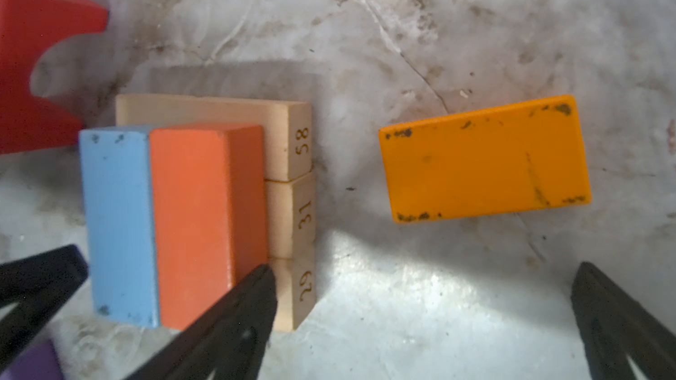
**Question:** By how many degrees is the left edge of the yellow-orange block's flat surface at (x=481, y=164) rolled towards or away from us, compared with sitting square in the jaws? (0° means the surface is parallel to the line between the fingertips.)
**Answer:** Away from us by 12 deg.

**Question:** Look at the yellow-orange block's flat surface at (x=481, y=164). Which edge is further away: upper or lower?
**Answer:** The lower edge.

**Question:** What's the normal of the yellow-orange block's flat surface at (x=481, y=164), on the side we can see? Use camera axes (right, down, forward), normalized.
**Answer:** (-0.46, 0.29, -0.84)

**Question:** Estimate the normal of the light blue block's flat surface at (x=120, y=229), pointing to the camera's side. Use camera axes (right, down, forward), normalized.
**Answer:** (-0.47, 0.28, -0.84)

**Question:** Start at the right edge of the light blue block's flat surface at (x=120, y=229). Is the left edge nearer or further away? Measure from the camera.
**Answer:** Further away.

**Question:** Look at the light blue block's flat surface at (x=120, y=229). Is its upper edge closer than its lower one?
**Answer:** Yes.

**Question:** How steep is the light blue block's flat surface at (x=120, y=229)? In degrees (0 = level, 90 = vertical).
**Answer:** 1 deg.

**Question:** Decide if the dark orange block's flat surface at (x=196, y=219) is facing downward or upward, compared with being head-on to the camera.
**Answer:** Downward.

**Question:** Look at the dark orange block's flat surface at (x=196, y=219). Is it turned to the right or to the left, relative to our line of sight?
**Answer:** To the left.

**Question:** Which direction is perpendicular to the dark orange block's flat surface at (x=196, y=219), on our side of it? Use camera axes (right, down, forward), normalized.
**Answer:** (-0.46, 0.28, -0.85)

